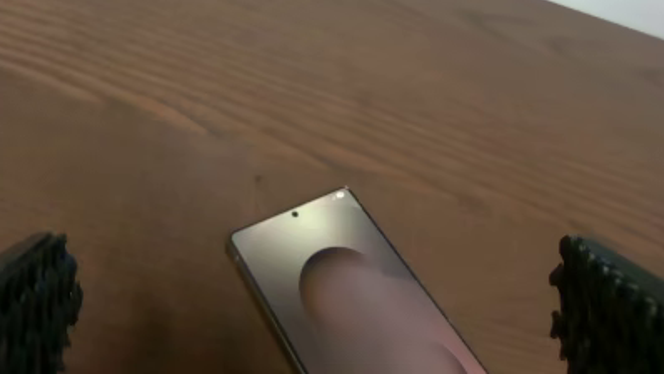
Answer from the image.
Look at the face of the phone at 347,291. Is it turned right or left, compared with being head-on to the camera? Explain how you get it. Normal (right, down, forward): x=0.26, y=-0.57, z=-0.78
Result: Right.
